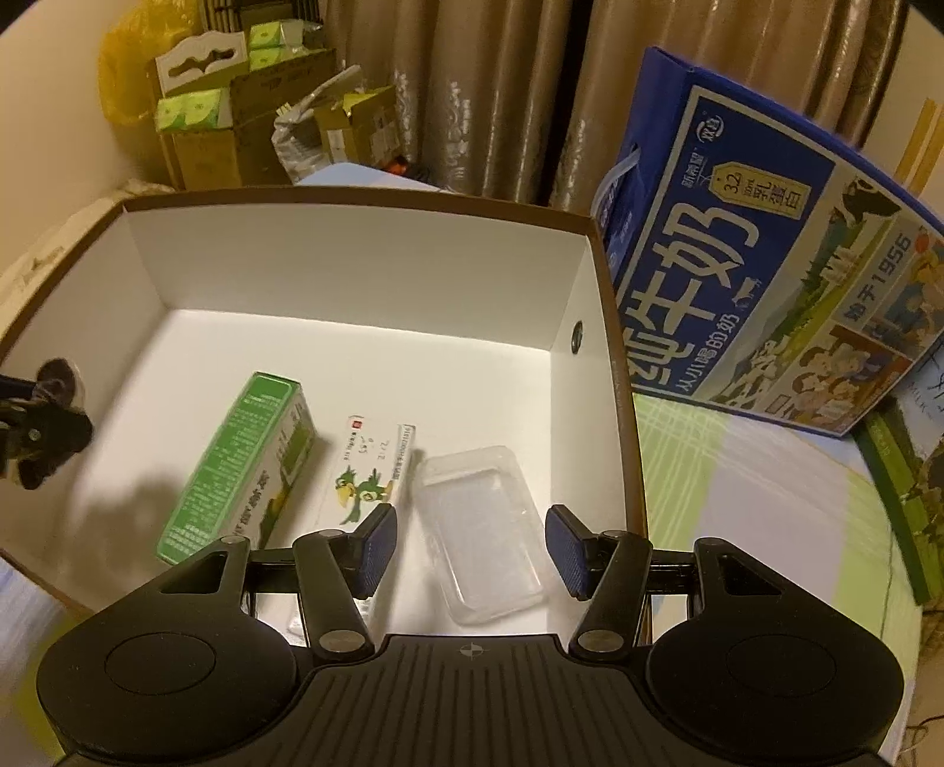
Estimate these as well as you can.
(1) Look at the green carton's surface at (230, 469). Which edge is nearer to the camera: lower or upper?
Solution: Lower
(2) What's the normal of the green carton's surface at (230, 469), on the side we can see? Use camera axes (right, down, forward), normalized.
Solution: [0.09, -0.62, -0.78]
